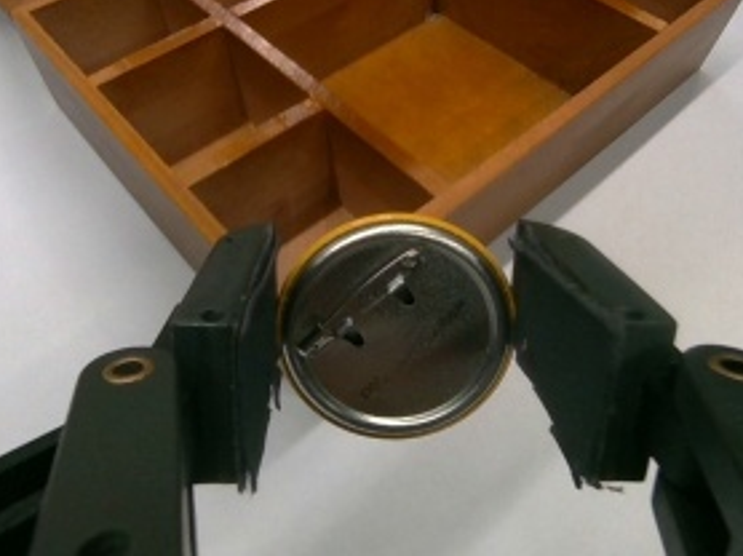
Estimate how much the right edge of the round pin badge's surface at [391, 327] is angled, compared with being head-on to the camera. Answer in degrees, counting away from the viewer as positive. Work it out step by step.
Normal (right, down, forward): x=0.04, y=0.11, z=-0.99
Result: 4

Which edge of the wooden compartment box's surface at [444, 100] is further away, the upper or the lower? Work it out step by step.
Normal (right, down, forward): x=0.03, y=-0.51, z=-0.86
Result: upper

